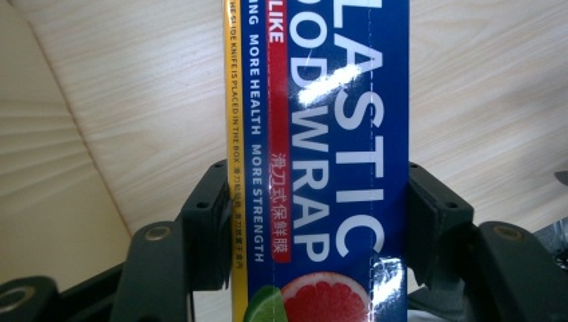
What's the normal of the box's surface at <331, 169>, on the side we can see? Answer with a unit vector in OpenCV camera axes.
[0.07, 0.00, -1.00]
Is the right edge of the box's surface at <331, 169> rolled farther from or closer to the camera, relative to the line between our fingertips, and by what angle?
farther by 4°
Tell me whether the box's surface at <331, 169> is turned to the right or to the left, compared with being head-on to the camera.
right
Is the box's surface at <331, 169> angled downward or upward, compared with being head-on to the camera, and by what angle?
down by 2°
